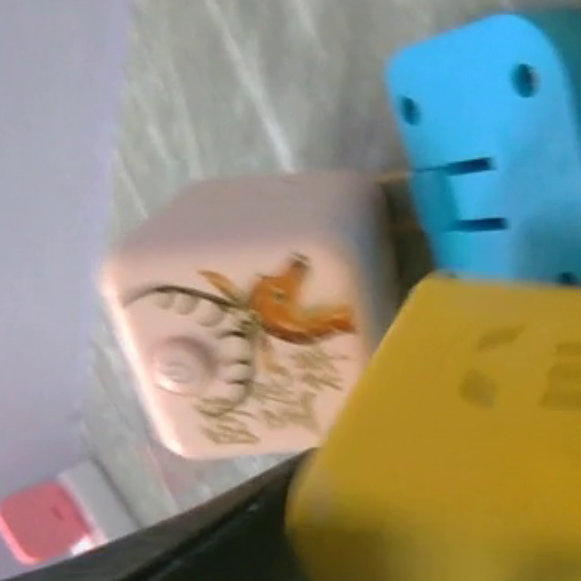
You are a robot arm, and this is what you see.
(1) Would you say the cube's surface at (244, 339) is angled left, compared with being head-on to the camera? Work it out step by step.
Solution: Normal (right, down, forward): x=-0.21, y=0.37, z=-0.91
Result: Yep.
